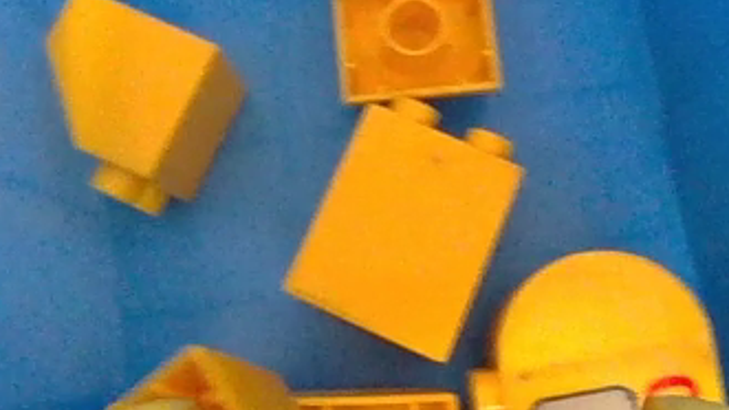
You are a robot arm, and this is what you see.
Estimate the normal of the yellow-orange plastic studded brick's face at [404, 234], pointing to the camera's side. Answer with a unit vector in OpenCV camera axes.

x=0.03, y=-0.15, z=-0.99

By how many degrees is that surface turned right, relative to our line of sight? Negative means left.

4

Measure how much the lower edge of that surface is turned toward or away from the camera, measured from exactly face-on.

7 degrees toward.

